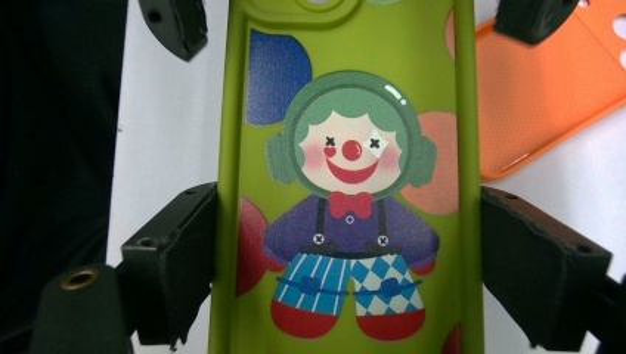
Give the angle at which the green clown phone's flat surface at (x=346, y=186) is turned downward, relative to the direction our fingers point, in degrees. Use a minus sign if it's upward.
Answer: -25
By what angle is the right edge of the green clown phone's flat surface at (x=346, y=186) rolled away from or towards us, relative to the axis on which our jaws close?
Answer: 0°
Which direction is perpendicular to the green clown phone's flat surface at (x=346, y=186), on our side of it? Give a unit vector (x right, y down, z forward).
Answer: (0.00, -0.13, -0.99)
